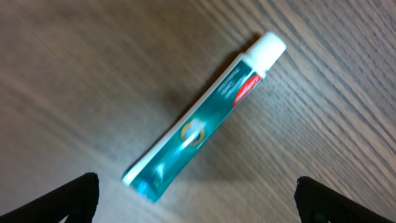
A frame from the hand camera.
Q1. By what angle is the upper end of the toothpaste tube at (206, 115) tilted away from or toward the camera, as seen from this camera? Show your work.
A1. Ends: upper (277, 36); lower (135, 193)
Axis, lower to upper (right, down, forward): (0.64, -0.72, -0.28)
Result: Toward by 20 deg.

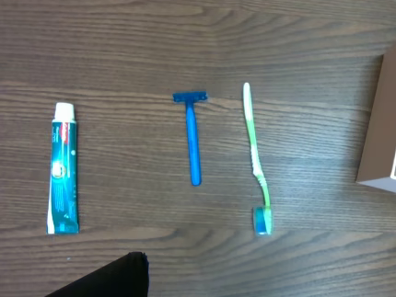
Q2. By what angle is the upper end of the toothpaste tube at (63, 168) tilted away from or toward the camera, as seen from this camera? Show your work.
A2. Ends: upper (63, 102); lower (63, 234)
Axis, lower to upper (right, down, forward): (-0.01, -1.00, 0.08)
Result: Away by 1 deg.

